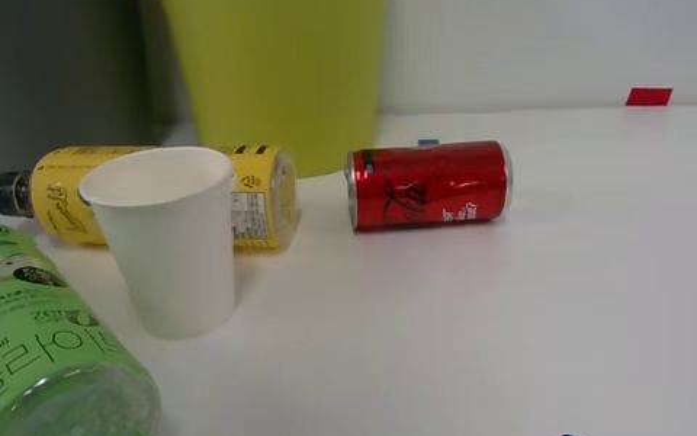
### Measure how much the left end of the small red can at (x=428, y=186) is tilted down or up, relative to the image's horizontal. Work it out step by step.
Ends: left (x=347, y=189); right (x=512, y=184)
Result: Down by 2 degrees

